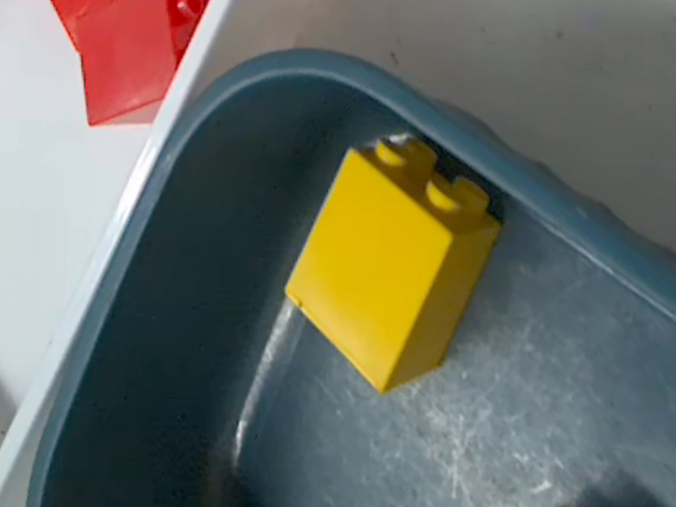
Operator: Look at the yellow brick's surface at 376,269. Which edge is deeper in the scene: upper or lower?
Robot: the lower edge
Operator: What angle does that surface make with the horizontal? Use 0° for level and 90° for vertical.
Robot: 3°
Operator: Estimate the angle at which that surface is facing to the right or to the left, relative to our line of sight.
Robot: 27° to the left
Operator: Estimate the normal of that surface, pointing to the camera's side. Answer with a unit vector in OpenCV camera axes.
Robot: x=-0.48, y=0.16, z=-0.86
